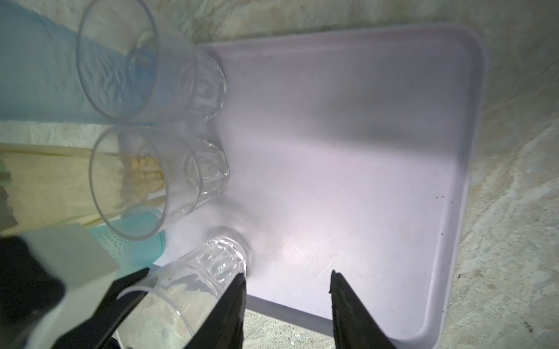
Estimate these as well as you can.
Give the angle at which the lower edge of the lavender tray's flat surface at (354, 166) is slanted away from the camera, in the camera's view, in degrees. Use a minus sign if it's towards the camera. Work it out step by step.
Normal (right, down, forward): (-0.33, 0.13, -0.94)
Result: 5
